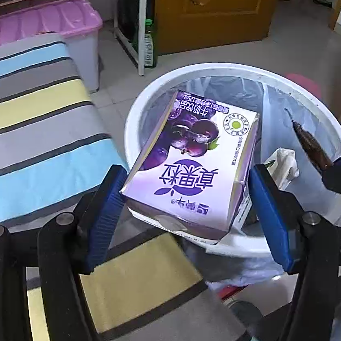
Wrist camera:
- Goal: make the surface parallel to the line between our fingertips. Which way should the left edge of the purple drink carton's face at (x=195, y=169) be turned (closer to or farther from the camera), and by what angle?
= Turn it 5 degrees farther from the camera.
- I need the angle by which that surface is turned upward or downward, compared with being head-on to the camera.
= 26 degrees upward.
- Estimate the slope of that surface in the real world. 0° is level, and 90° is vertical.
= 8 degrees.
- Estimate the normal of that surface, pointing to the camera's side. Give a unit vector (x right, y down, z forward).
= [0.03, -0.43, -0.90]
